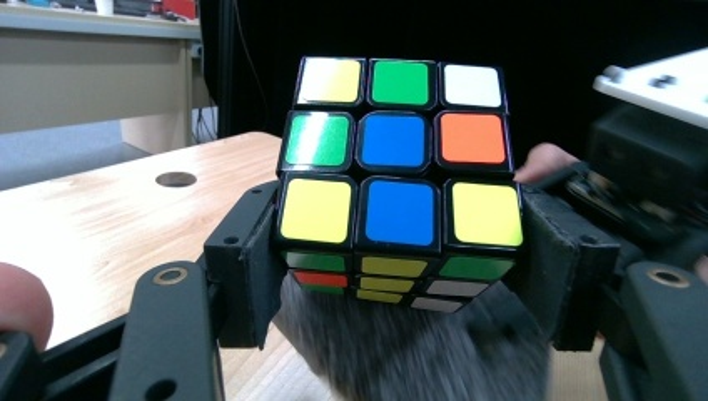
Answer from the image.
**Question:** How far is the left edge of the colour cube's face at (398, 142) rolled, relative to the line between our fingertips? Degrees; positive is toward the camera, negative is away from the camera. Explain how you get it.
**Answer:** Normal (right, down, forward): x=-0.07, y=-0.42, z=-0.90
Line between the fingertips: x=1.00, y=0.00, z=0.00
Result: -4

